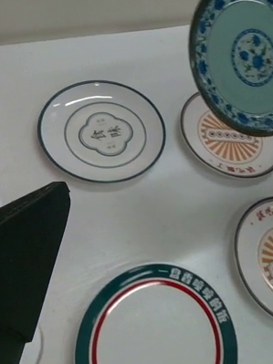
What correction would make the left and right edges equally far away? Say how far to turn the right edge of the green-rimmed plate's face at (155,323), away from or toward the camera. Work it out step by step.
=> Normal (right, down, forward): [0.14, -0.43, -0.89]
Result: Turn it toward the camera by 10°.
